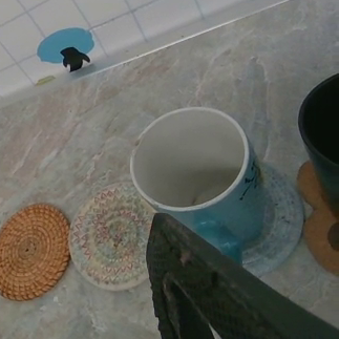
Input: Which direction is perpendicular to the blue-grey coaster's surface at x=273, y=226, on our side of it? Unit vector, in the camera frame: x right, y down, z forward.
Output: [-0.34, -0.46, -0.82]
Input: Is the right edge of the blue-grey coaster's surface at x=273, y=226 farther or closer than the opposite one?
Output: closer
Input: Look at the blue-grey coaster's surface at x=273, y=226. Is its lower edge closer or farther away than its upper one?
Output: closer
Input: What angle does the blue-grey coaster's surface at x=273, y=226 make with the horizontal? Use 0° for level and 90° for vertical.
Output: 3 degrees
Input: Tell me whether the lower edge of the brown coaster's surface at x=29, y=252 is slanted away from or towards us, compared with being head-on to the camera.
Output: towards us
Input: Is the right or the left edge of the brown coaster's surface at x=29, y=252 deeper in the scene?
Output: the left edge
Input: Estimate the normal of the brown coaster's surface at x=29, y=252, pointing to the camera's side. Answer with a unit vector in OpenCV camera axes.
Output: [-0.34, -0.49, -0.80]
